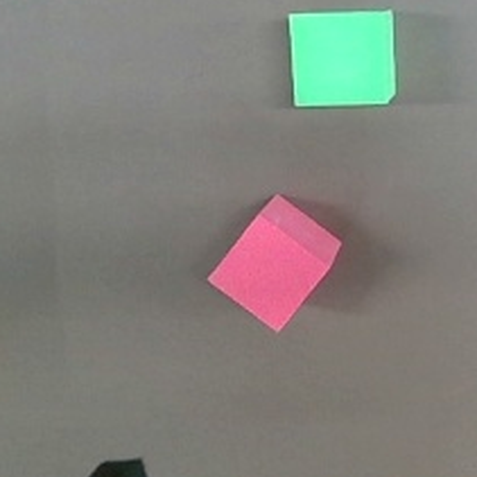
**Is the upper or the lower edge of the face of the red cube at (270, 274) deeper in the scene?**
lower

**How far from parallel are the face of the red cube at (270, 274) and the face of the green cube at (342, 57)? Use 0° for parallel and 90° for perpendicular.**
2 deg

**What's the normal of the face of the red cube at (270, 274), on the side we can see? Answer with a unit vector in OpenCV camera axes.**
x=-0.26, y=0.25, z=-0.93

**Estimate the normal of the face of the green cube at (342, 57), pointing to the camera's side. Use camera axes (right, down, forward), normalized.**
x=-0.24, y=0.27, z=-0.93

